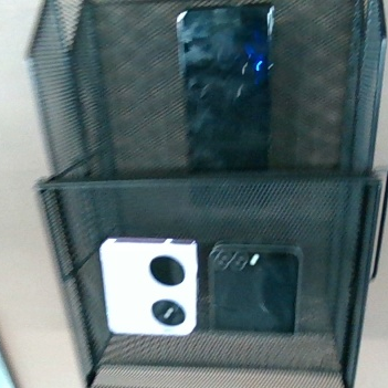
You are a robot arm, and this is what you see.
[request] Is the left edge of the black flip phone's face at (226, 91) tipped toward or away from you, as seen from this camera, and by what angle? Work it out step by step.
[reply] Normal (right, down, forward): [-0.13, 0.35, -0.93]
Result: 4° away
